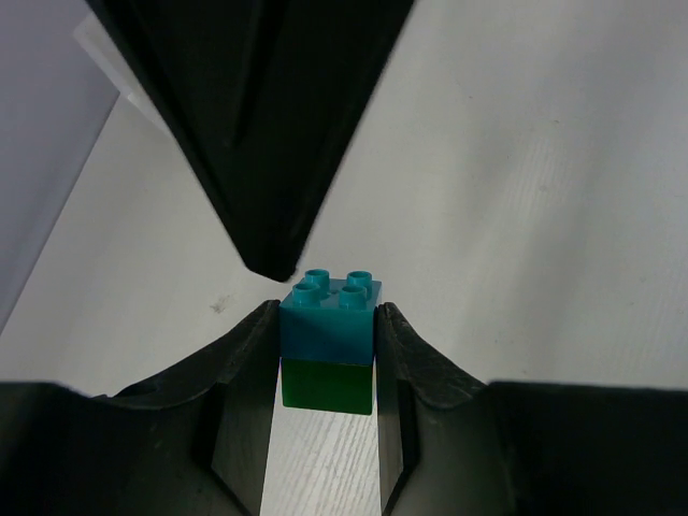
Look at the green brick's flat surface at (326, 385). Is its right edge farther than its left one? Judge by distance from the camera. No.
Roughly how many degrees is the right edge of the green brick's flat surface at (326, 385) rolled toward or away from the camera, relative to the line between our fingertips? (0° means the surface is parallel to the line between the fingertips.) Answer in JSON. {"direction": "toward", "degrees": 8}
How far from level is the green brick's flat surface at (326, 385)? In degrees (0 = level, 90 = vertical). 37°.
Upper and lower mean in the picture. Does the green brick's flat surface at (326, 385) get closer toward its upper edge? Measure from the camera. Yes.
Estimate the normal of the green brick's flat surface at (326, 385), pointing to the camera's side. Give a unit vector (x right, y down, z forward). x=-0.13, y=0.32, z=-0.94
